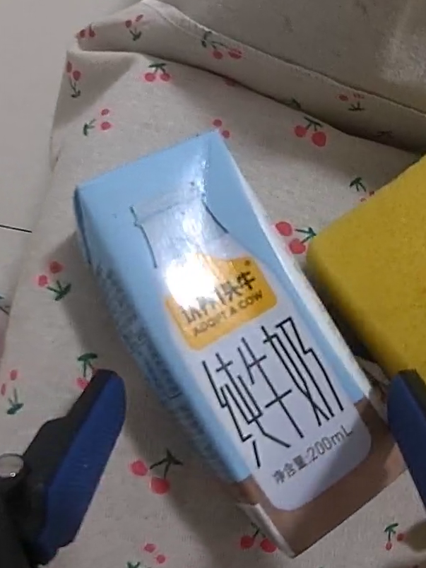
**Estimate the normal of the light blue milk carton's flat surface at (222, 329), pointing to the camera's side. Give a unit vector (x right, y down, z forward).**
(0.17, -0.22, -0.96)

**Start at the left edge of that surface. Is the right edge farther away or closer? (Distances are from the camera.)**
farther away

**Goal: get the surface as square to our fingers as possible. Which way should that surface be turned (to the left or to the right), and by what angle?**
turn it left by 17 deg

